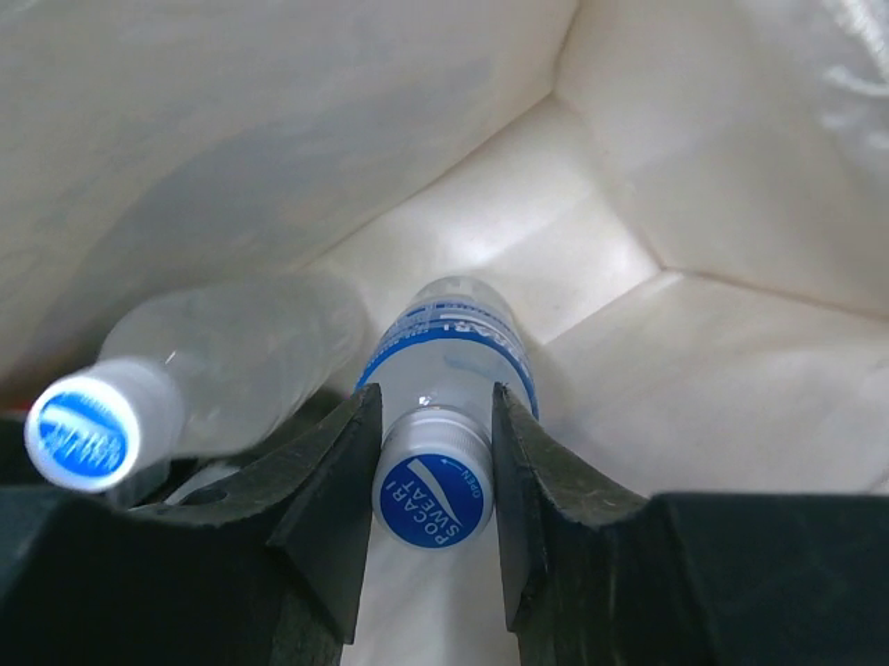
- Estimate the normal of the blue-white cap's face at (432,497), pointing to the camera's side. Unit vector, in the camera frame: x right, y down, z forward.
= x=-0.06, y=0.22, z=-0.97
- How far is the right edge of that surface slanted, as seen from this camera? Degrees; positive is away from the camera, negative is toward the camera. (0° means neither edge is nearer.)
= -5
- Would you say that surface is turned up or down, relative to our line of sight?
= down
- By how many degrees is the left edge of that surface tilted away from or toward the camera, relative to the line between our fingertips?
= 1° away from the camera
